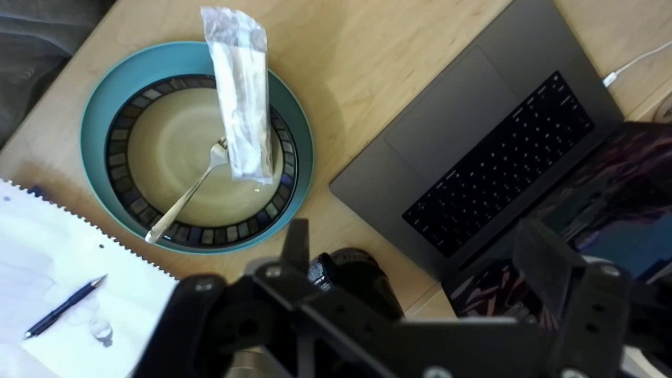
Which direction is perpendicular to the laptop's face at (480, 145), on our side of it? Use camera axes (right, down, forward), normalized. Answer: x=0.13, y=0.39, z=-0.91
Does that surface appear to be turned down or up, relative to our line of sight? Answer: Down.
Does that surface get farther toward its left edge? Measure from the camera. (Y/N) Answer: N
